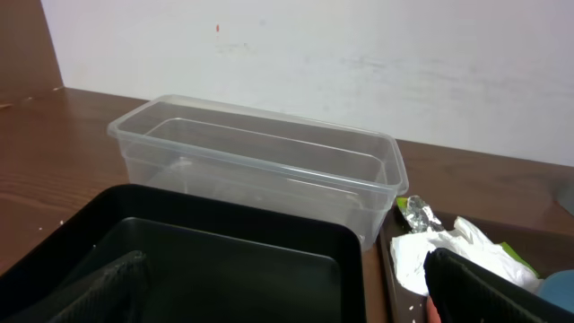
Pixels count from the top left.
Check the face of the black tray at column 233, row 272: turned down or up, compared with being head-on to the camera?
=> Up.
